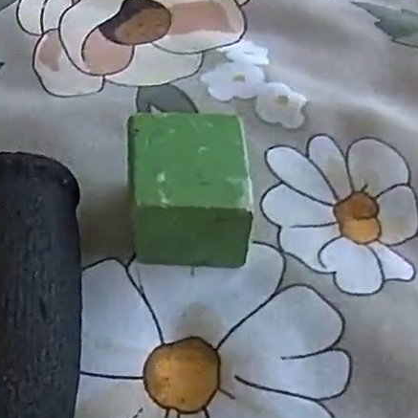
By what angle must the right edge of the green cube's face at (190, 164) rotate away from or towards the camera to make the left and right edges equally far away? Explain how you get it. Normal (right, down, forward): x=0.06, y=-0.54, z=-0.84
Result: turn it 2 degrees towards the camera
